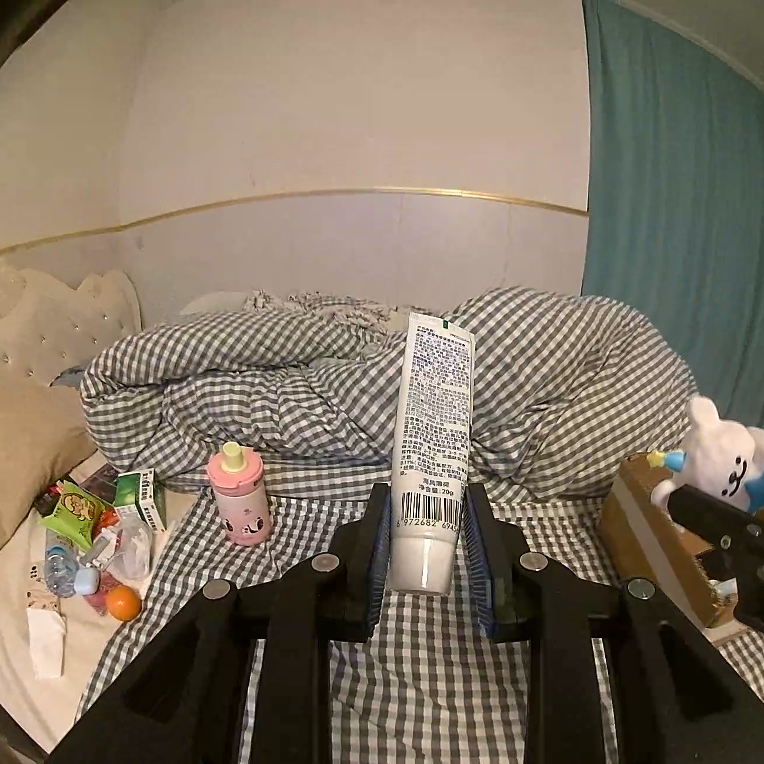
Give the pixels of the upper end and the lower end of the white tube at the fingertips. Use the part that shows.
(443,315) and (420,593)
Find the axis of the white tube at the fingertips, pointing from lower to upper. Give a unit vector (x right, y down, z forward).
(0.15, -0.83, 0.54)
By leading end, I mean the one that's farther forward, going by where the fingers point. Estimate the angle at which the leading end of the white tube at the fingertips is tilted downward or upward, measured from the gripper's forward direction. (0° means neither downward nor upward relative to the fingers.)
up by 44 degrees
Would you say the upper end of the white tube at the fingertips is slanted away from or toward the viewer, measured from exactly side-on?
away
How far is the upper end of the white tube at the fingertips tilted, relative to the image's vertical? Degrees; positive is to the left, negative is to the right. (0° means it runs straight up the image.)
-5
